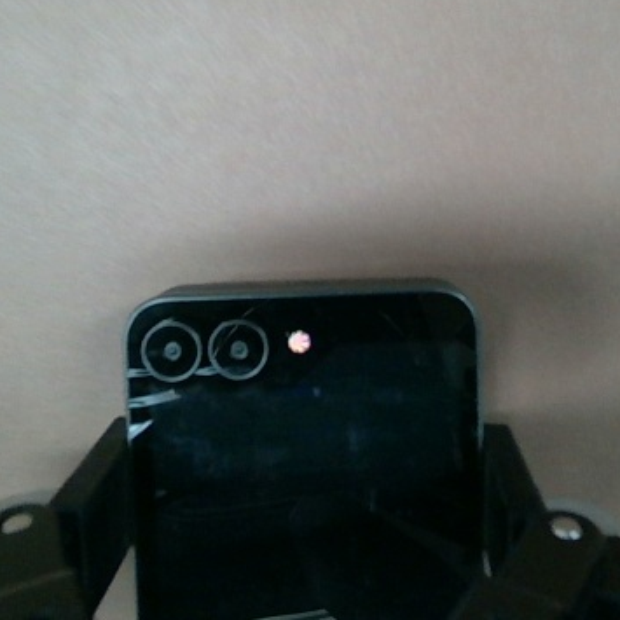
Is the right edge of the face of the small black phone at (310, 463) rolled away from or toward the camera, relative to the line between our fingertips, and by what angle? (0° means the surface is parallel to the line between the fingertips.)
2 deg away from the camera
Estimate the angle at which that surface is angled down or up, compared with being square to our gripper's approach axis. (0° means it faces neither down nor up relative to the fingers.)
6 deg up
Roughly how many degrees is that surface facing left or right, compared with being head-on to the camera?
2 deg left
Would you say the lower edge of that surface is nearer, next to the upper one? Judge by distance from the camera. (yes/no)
no
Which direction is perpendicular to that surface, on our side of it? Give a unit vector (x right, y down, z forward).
[-0.03, 0.17, -0.98]
